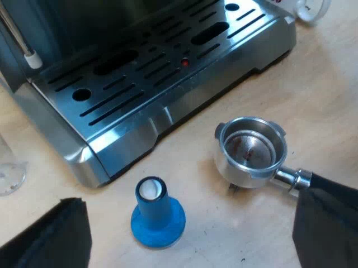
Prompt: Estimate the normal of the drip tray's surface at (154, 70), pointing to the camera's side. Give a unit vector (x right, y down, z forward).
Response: (-0.04, -0.61, -0.79)

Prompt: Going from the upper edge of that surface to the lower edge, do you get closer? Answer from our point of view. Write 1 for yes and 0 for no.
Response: 1

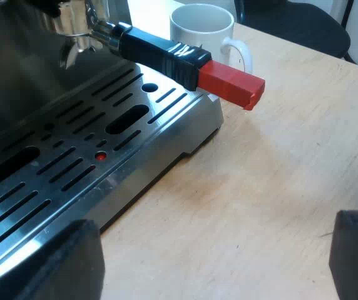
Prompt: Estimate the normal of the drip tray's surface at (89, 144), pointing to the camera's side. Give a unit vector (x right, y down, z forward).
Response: (0.01, -0.71, -0.70)

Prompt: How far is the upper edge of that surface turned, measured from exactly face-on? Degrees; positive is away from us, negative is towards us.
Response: 47

